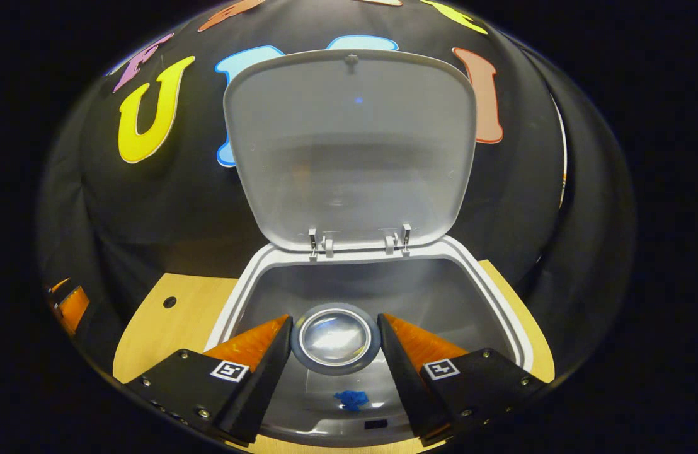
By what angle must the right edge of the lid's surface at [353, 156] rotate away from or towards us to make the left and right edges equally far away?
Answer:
Turn it 5 degrees towards us.
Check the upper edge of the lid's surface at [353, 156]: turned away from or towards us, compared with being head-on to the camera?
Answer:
Towards.
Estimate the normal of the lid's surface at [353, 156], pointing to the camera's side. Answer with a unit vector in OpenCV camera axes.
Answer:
[0.06, 0.58, -0.81]
